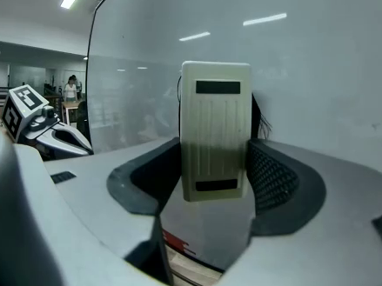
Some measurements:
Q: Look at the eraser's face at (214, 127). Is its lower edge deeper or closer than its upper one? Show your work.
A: Normal (right, down, forward): x=-0.08, y=0.37, z=-0.93
Result: deeper
